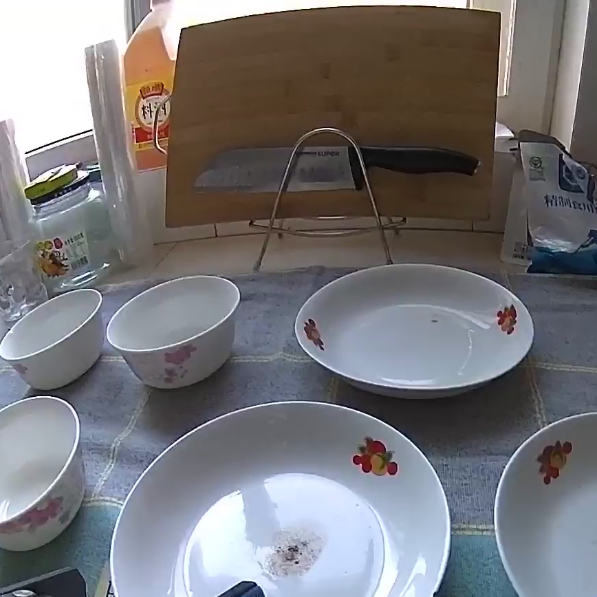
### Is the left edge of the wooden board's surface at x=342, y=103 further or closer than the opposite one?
Further

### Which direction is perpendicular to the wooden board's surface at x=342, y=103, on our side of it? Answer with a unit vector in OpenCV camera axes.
(-0.22, 0.09, -0.97)

